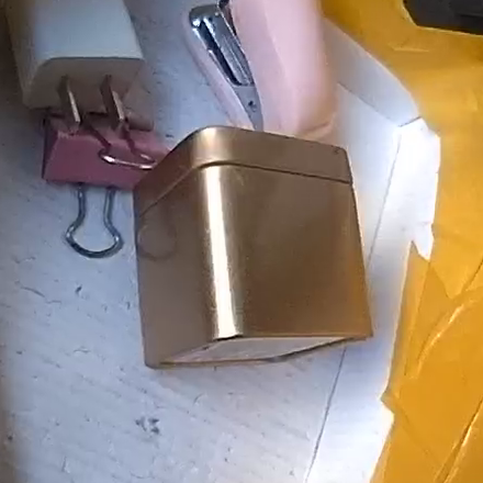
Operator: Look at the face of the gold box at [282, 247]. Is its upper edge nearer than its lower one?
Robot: No
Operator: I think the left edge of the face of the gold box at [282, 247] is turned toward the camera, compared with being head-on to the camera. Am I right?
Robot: Yes
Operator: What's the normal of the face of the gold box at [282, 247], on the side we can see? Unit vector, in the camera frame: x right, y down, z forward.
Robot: [0.52, -0.24, -0.82]
